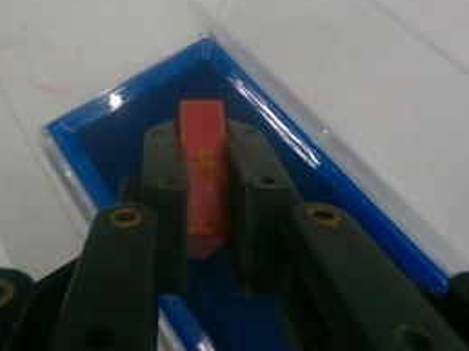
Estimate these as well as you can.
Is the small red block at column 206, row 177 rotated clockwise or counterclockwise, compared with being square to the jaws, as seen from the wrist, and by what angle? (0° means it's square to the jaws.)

0°

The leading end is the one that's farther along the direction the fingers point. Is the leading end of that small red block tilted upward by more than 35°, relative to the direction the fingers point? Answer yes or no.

yes

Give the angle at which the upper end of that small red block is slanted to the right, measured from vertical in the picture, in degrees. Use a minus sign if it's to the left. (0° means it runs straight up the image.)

-3

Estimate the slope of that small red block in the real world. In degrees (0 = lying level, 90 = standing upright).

4°

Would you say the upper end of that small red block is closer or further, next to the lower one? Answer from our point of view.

further

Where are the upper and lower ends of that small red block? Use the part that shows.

column 202, row 100 and column 209, row 257

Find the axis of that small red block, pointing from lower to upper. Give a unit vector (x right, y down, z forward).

(-0.07, -0.95, 0.31)

